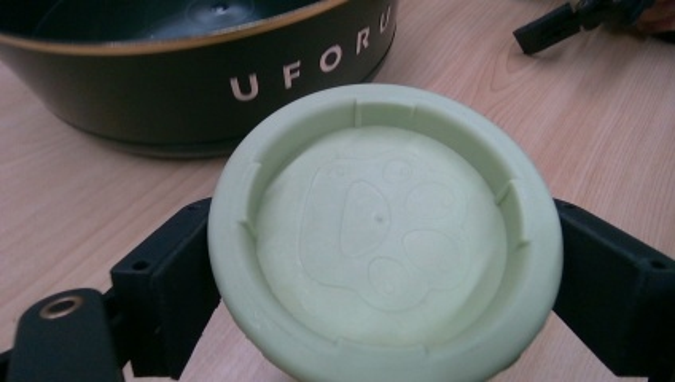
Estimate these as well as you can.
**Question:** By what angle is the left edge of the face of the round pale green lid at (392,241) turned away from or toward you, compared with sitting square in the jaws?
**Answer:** 0°

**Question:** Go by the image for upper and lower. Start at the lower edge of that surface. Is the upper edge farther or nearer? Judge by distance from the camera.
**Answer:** farther

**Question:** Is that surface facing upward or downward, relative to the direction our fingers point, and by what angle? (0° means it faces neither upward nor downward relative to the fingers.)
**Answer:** 45° up

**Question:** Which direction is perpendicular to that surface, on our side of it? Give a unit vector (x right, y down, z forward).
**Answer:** [0.00, -0.46, -0.89]

